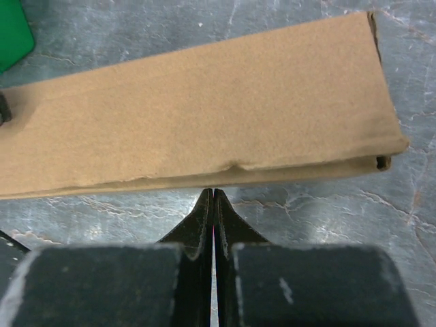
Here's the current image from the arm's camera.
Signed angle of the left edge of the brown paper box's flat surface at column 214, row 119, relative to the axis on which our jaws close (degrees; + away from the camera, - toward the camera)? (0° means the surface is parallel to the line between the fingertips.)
15
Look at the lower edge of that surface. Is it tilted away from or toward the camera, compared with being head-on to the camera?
toward
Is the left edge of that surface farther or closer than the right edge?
farther
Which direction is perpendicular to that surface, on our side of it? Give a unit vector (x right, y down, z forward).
x=-0.25, y=-0.29, z=-0.92
